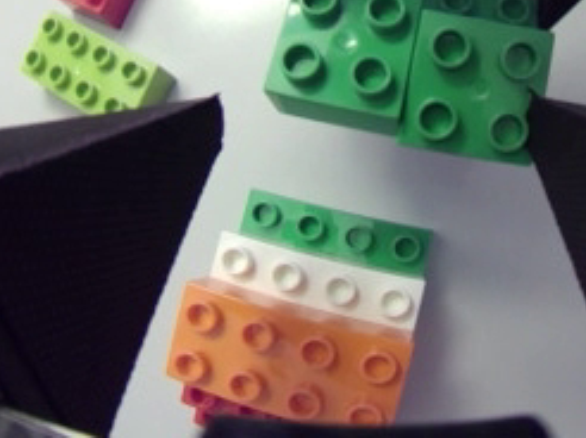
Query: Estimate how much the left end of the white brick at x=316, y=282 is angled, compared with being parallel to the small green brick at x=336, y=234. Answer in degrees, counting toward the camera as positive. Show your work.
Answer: Ends: left x=215, y=253; right x=419, y=304
Axis, right to left (right, down, forward): x=-0.95, y=-0.24, z=0.19
Other ends: left x=245, y=209; right x=427, y=255
Other axis, right to left: x=-0.95, y=-0.26, z=0.19
Result: 0
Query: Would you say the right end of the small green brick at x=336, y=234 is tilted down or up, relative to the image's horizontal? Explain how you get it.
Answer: Ends: right x=427, y=255; left x=245, y=209
Result: down
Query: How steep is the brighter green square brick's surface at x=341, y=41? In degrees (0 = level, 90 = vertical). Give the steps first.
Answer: Normal (right, down, forward): x=-0.17, y=-0.04, z=-0.99
Up: x=-0.20, y=-0.02, z=-0.98
Result: 2 degrees
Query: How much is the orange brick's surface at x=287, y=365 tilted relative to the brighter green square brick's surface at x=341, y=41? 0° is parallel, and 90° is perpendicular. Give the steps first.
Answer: Normal (right, down, forward): x=-0.19, y=-0.04, z=-0.98
Other normal: x=-0.17, y=-0.04, z=-0.99
Result: 1 degree
